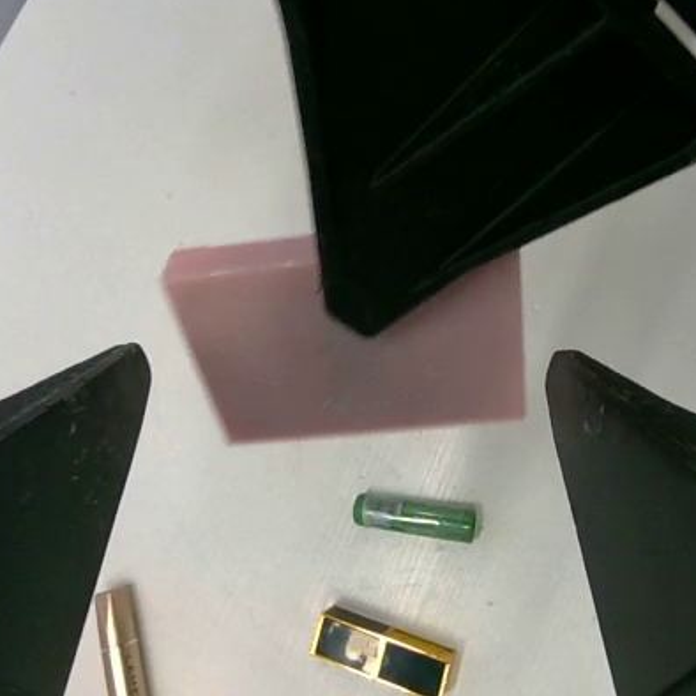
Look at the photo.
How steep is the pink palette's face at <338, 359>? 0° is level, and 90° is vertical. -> 50 degrees.
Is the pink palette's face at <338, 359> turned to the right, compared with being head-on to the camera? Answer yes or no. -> No.
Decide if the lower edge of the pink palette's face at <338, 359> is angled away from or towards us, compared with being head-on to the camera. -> Away.
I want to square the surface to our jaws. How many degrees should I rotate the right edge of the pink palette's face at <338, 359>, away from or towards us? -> Turn it 4 degrees away from us.
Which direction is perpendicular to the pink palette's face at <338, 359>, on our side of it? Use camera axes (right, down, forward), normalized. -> (-0.11, 0.66, -0.74)
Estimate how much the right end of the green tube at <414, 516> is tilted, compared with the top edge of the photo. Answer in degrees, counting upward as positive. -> -8
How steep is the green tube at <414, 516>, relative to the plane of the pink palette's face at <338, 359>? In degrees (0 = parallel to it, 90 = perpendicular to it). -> 8 degrees.
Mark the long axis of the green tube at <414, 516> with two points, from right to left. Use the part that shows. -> <476, 525> and <353, 508>
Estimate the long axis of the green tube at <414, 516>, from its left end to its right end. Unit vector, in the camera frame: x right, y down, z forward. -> (0.97, 0.09, -0.24)
